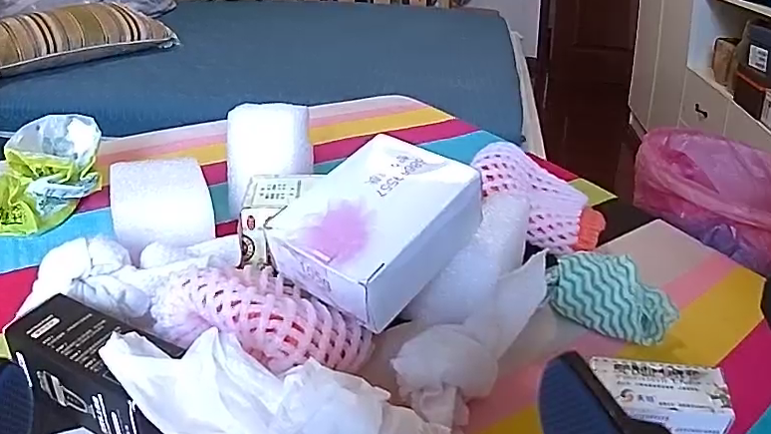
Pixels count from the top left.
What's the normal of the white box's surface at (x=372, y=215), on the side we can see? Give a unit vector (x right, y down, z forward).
(-0.12, -0.71, -0.69)
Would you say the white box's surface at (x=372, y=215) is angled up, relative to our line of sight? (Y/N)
Y
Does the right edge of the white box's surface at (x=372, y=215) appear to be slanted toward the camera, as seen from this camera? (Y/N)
Y
